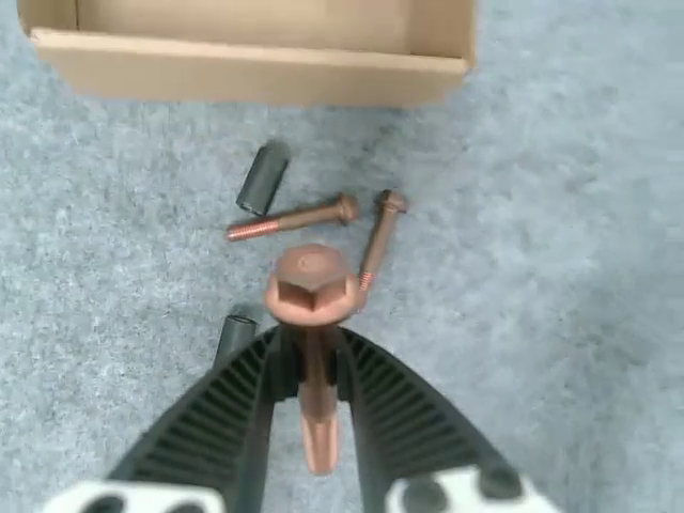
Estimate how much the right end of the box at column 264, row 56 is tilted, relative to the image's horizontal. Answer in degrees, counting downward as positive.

0

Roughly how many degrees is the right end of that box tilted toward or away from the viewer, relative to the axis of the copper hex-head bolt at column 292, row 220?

away by 3 degrees

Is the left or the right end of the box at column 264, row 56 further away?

right

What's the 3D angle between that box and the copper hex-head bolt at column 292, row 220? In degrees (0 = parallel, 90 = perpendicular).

8 degrees

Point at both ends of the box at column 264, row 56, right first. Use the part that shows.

column 475, row 55 and column 27, row 59

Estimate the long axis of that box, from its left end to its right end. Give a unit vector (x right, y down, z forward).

[0.95, -0.12, 0.28]

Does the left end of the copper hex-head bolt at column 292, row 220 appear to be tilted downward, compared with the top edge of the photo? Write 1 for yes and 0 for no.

1

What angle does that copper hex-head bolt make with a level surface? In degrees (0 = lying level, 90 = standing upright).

3 degrees

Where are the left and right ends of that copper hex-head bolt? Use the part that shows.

column 225, row 235 and column 358, row 206

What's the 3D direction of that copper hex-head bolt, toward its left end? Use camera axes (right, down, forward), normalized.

[-0.96, 0.22, -0.18]

